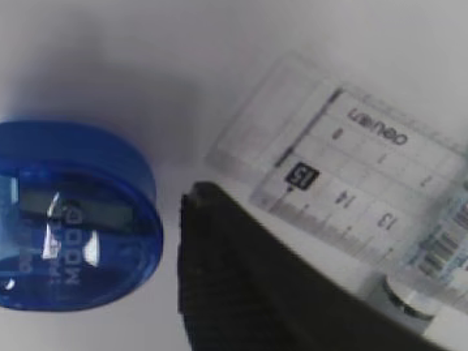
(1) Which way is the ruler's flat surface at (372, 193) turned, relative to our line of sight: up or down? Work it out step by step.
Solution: Normal (right, down, forward): [0.20, 0.53, -0.83]
Result: down
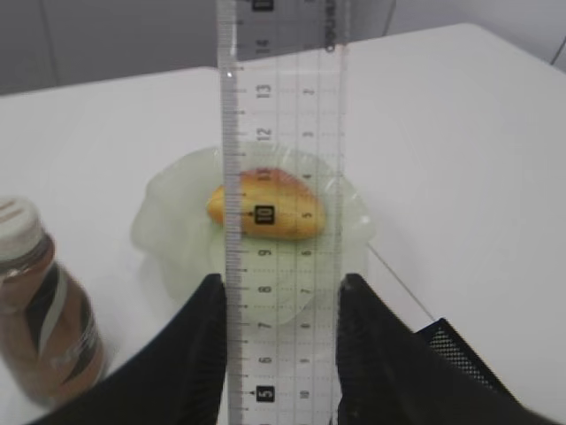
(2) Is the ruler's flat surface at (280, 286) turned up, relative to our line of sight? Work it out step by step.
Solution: Normal (right, down, forward): [0.00, 0.22, -0.98]
Result: no
